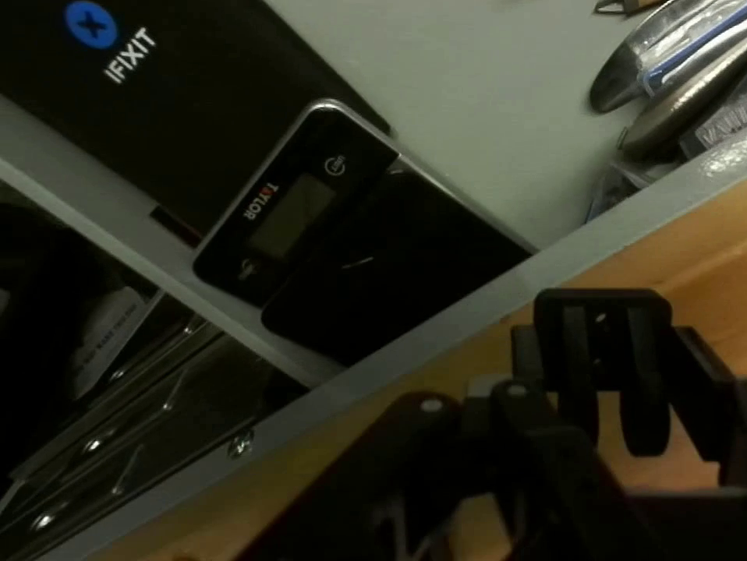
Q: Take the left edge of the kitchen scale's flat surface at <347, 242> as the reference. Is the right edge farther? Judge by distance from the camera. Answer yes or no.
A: no
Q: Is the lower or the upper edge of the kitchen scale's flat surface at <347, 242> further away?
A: lower
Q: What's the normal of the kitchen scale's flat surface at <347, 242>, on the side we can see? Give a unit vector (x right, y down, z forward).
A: [-0.10, 0.57, -0.81]
